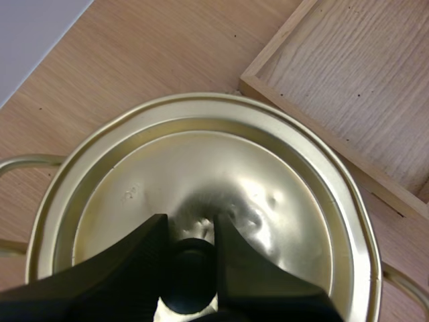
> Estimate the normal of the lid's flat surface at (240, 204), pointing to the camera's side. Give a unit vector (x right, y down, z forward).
(-0.10, -0.03, -0.99)
